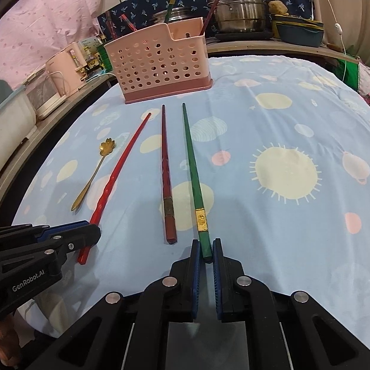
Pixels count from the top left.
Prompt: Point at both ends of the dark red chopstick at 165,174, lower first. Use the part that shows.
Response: 172,244 and 163,104

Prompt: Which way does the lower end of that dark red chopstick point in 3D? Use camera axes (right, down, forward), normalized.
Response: (0.12, 0.73, -0.67)

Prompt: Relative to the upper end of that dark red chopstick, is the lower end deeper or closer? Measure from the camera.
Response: closer

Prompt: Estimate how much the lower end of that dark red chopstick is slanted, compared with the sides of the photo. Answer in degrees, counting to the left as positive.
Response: -3

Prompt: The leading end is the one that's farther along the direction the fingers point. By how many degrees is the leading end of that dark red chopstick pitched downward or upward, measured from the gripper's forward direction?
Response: up by 38 degrees

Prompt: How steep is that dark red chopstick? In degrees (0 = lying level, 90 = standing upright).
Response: 1 degree

